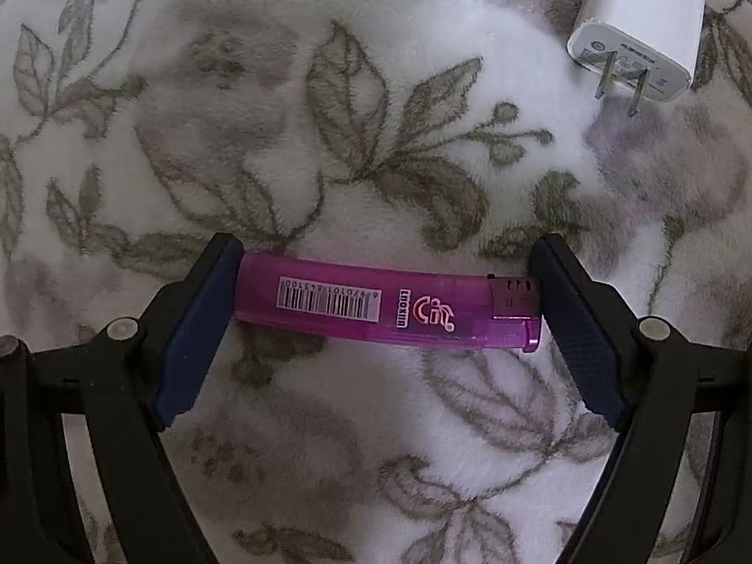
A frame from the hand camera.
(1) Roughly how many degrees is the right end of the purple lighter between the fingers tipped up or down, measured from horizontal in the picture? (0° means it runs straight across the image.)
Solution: 7 deg down
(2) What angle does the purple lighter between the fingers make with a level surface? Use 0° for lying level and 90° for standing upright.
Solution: 3 deg
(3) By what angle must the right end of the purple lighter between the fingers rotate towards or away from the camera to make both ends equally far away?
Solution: Turn it 5 deg away from the camera
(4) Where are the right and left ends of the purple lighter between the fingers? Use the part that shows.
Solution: (544, 320) and (234, 282)
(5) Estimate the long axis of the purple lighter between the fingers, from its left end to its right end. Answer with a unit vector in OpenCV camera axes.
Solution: [0.99, 0.13, -0.12]
